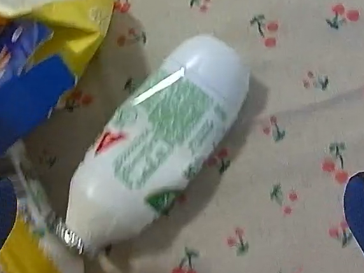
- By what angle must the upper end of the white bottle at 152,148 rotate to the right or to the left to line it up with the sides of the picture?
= Turn it to the left by 37 deg
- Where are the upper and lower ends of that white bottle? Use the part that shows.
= 229,46 and 75,249
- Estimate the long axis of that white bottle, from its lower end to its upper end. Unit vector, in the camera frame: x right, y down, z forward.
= (0.60, -0.80, 0.05)
